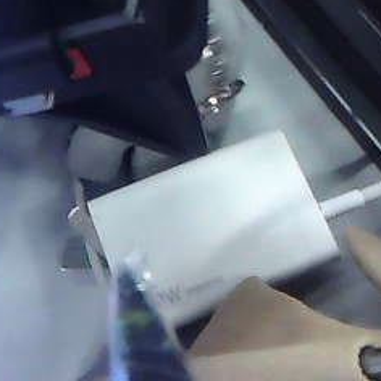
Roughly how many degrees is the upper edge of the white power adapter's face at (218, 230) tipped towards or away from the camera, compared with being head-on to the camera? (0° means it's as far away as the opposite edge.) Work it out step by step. Normal (right, down, forward): [0.09, -0.15, -0.99]
Result: 6° away
